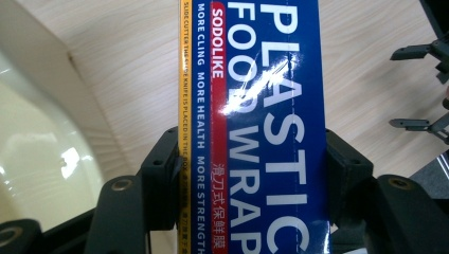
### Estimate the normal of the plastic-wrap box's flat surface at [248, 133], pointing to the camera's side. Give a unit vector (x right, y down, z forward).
x=0.01, y=-0.12, z=-0.99

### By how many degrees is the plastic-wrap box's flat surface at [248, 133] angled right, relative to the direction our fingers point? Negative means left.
1

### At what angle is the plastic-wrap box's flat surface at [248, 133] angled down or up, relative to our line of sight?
5 degrees up

